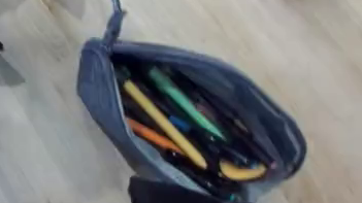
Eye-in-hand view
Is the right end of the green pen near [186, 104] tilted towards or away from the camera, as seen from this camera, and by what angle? Towards by 2°
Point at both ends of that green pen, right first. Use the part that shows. [223, 140] and [150, 70]
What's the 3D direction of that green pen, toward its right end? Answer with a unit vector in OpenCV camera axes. [0.70, 0.71, -0.05]
